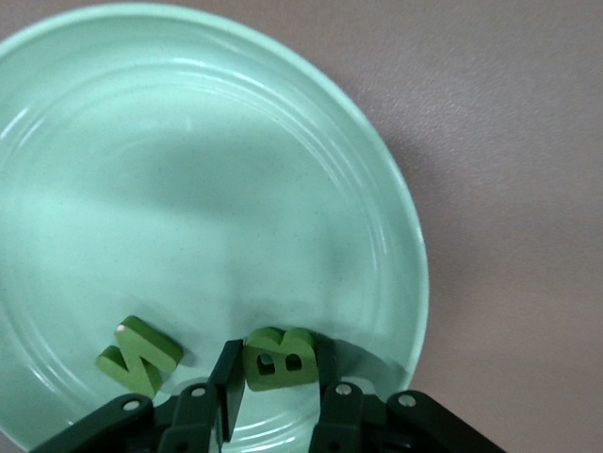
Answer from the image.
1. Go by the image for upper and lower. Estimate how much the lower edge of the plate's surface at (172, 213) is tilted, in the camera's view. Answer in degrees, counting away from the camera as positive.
13
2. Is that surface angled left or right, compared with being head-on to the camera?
Left.
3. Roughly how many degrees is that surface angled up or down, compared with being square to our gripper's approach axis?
7° down.
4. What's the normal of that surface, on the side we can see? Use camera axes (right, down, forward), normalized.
[-0.11, 0.23, -0.97]
